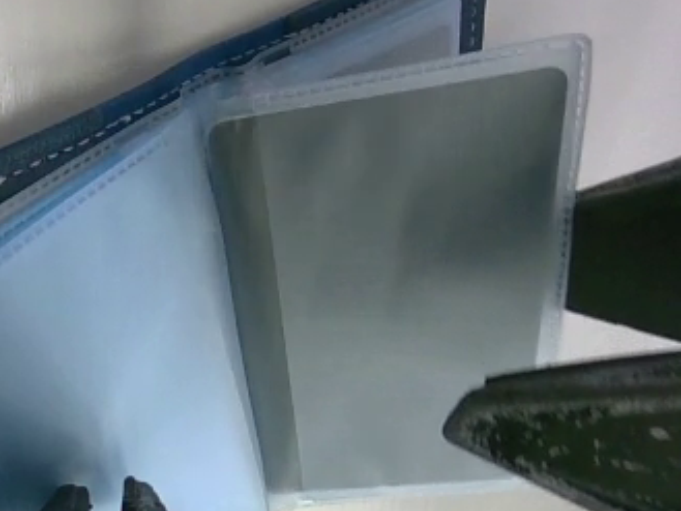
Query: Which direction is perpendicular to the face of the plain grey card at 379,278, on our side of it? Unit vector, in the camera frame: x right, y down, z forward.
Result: x=0.07, y=0.46, z=-0.88
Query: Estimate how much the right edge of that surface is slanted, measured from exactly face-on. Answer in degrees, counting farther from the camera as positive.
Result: 7
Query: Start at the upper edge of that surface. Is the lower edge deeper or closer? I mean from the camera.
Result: deeper
